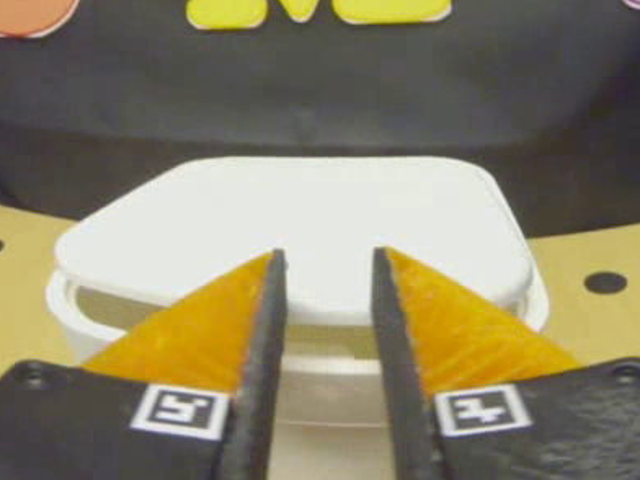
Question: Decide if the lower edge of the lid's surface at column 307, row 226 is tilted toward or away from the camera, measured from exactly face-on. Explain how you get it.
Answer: Normal (right, down, forward): [-0.04, -0.87, -0.49]
Result: toward the camera

